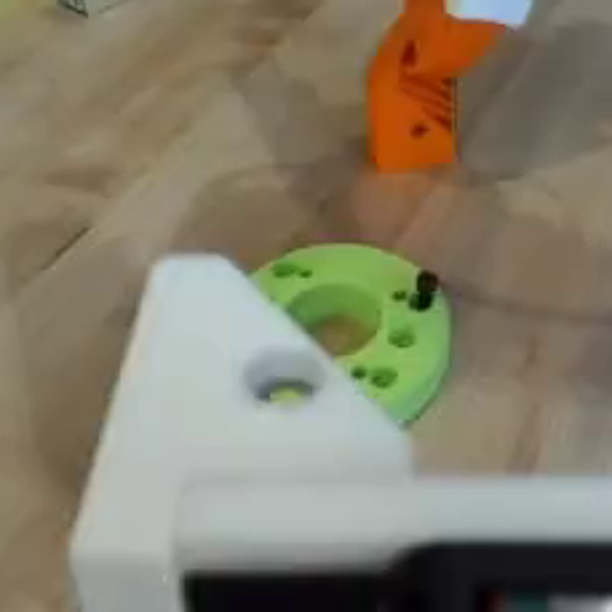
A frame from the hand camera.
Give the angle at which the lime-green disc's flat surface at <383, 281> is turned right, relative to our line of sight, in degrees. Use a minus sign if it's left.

-3

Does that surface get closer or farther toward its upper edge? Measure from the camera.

farther

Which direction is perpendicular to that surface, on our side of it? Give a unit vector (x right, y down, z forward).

[-0.08, -0.70, -0.71]

